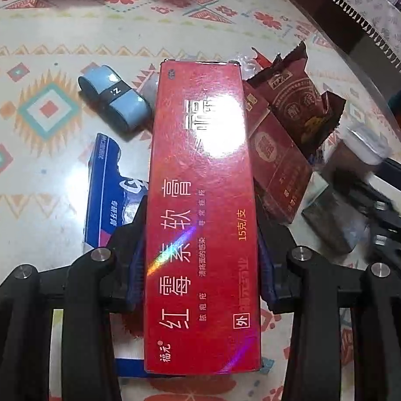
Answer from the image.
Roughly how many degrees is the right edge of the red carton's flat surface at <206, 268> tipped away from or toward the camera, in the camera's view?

5 deg away from the camera

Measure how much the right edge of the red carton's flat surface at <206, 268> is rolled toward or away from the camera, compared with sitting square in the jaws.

3 deg away from the camera

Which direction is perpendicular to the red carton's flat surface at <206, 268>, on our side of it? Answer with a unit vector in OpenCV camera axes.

(0.06, -0.32, -0.95)

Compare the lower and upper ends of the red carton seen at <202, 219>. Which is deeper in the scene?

The upper end

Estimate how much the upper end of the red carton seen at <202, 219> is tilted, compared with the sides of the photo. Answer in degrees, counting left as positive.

2

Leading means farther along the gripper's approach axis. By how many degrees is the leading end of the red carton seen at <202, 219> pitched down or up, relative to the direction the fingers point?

42 deg up

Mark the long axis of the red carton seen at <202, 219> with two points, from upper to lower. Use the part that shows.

<196, 60> and <207, 374>

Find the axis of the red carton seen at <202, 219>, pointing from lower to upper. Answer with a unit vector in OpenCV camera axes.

(-0.03, -0.95, 0.30)

